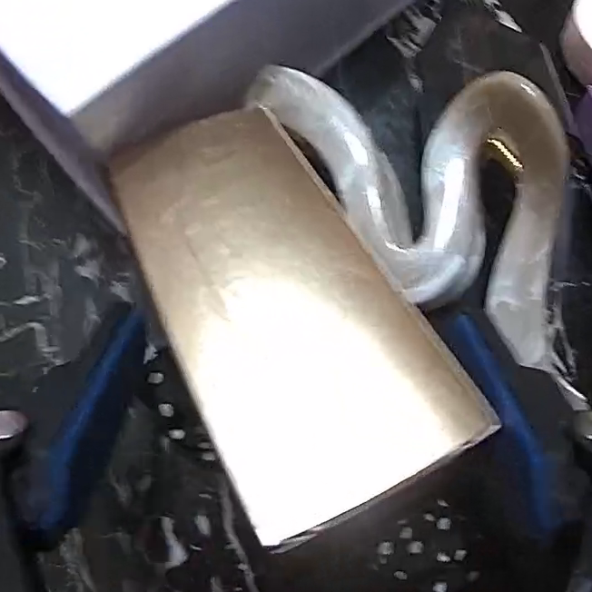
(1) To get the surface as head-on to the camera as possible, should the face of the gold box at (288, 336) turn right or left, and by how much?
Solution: Turn it 5 degrees right
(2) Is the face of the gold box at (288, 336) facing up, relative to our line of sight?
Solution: Yep
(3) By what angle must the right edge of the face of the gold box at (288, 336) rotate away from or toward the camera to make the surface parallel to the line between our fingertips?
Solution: Turn it 5 degrees away from the camera
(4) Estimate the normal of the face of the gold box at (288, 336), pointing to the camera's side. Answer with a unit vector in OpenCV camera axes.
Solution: x=-0.07, y=-0.51, z=-0.86
